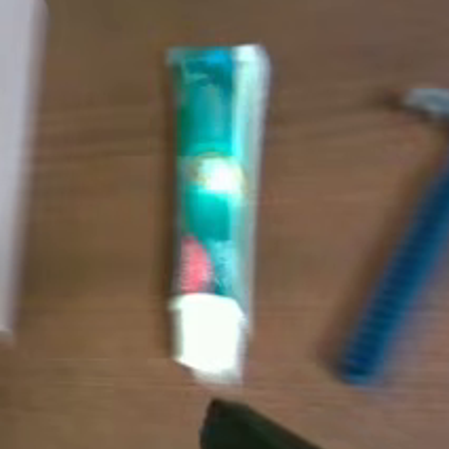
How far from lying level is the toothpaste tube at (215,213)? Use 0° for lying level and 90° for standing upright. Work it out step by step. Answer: Ends: lower (209,381); upper (220,46)
Axis, upper to lower (right, down, forward): (-0.03, 0.89, -0.45)
Up: (-0.04, -0.42, -0.91)
Result: 2 degrees
